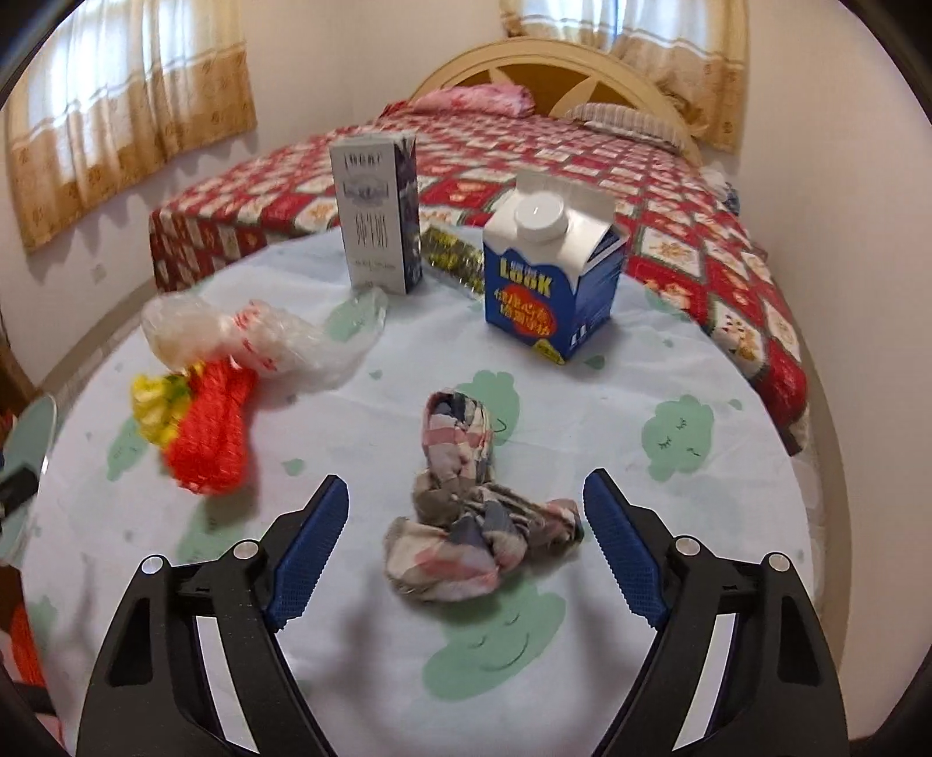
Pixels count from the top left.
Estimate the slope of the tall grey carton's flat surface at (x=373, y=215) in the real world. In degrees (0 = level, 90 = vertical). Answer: 89 degrees.
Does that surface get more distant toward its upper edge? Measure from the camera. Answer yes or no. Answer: No.
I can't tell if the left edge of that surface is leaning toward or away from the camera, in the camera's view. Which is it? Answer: Away from the camera.
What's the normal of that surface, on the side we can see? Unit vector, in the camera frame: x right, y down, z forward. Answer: (-0.25, 0.69, -0.68)
